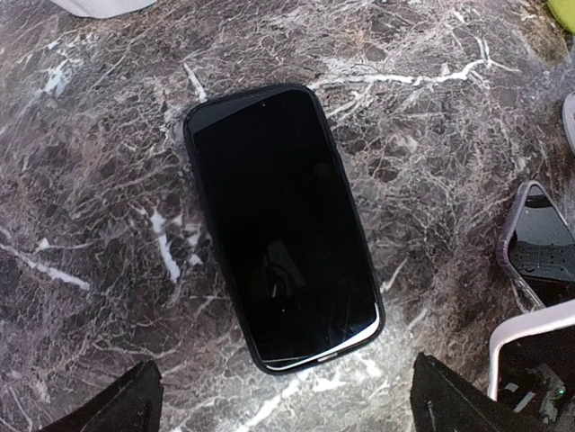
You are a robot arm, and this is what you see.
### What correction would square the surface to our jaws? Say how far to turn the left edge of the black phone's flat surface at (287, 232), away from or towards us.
turn it away from us by 7 degrees

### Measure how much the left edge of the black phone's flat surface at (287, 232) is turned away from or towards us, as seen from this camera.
towards by 8 degrees

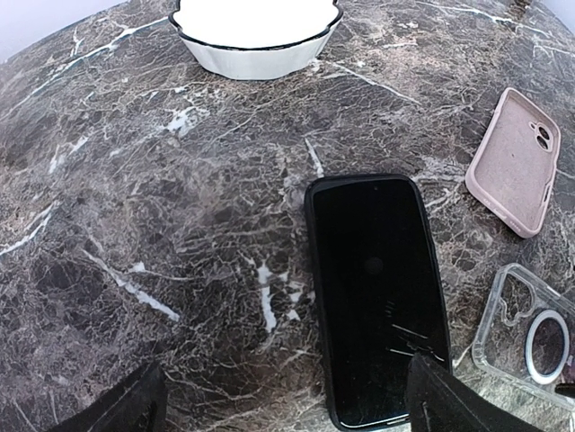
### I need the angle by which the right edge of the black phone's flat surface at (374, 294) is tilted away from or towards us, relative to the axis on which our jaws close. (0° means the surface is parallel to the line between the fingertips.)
away by 1 degree

